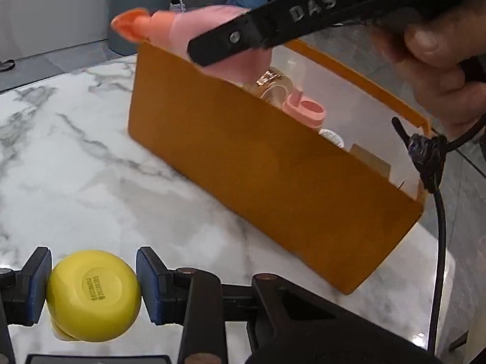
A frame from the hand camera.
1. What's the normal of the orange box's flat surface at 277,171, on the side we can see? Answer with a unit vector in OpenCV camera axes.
(-0.48, 0.43, -0.76)
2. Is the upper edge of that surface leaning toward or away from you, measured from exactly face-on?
Toward.
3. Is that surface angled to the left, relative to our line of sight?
Yes.
